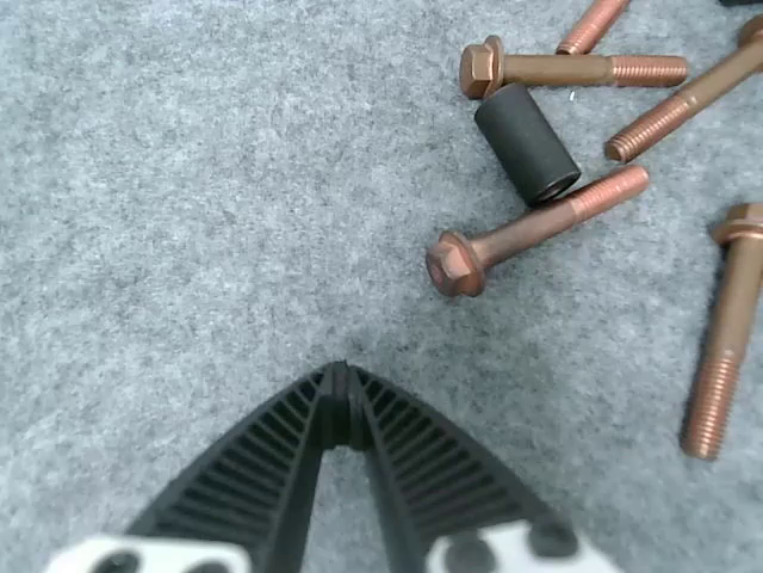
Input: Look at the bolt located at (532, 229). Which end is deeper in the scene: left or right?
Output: Right.
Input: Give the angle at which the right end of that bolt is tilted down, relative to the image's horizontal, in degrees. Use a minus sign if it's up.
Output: -26
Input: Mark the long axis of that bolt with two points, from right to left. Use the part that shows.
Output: (647, 173) and (431, 278)
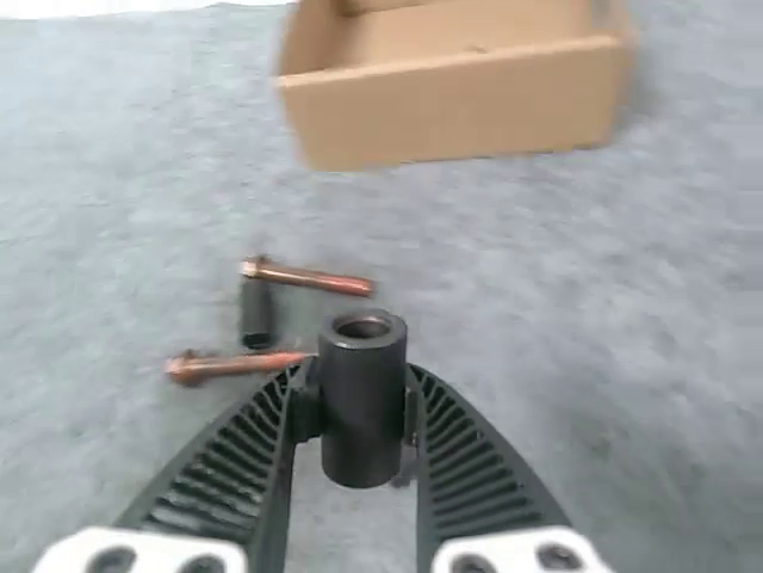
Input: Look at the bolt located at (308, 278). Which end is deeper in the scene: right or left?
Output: Left.
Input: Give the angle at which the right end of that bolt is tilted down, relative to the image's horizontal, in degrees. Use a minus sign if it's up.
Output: 11
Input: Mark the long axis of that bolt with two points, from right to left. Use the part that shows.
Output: (372, 290) and (241, 265)
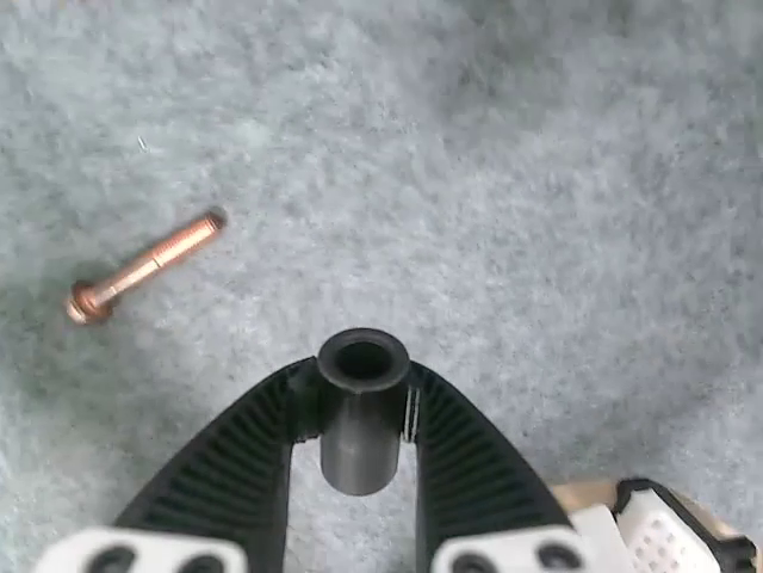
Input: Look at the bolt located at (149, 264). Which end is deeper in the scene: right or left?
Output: Left.
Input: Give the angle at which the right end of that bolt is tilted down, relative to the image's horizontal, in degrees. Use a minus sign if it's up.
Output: -33
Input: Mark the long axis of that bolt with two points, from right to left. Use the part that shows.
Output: (222, 216) and (69, 316)
